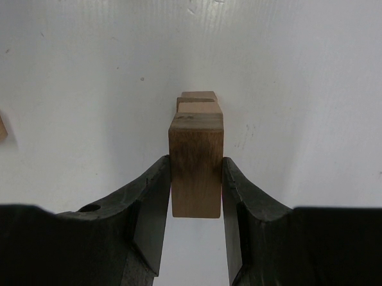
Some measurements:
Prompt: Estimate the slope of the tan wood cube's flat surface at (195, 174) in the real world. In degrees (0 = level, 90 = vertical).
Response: 3°.

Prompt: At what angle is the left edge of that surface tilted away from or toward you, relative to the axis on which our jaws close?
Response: Toward me by 2°.

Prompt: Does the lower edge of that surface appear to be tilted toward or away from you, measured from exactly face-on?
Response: Away from me.

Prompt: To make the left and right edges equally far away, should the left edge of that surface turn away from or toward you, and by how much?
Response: Turn it toward me by 1°.

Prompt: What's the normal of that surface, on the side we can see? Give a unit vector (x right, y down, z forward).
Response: x=-0.03, y=0.44, z=-0.90

